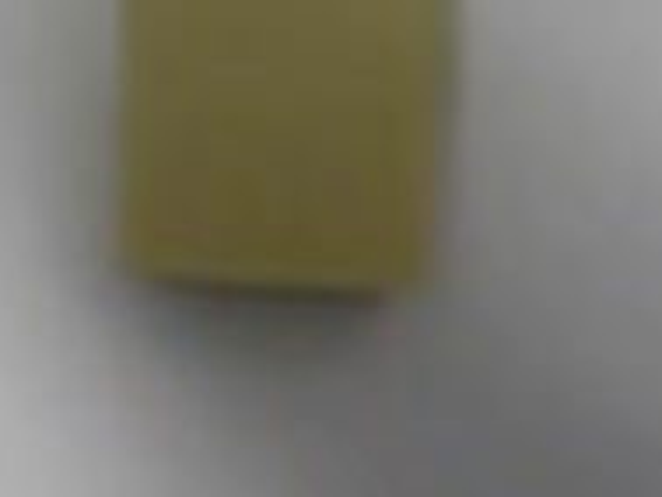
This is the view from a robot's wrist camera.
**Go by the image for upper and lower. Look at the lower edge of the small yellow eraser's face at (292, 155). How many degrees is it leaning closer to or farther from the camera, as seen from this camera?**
Closer by 3 degrees

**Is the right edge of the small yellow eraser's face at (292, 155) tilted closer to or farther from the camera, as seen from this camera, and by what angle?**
Farther by 1 degree

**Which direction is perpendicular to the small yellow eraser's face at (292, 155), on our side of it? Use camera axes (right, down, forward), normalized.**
x=0.04, y=0.00, z=-1.00

